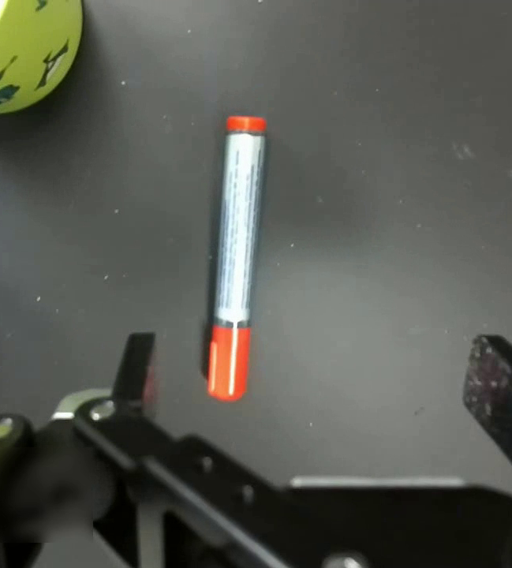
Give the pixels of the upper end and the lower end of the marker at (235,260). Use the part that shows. (247,116) and (224,401)
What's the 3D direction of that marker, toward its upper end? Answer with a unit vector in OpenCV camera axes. x=0.08, y=-0.98, z=-0.19
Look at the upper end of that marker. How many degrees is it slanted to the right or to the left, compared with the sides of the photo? 5 degrees right
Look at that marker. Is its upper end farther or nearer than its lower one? Nearer
